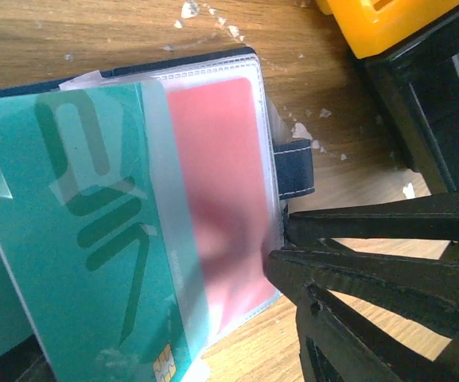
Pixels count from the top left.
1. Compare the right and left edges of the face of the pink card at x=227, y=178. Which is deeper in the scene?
right
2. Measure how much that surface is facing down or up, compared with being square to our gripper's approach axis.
up by 15°
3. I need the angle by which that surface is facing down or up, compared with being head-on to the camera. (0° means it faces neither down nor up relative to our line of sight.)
down by 8°
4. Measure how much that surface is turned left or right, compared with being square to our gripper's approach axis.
right by 38°
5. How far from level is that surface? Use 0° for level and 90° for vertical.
5°
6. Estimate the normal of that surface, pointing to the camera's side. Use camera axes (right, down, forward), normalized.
x=0.66, y=0.13, z=-0.73
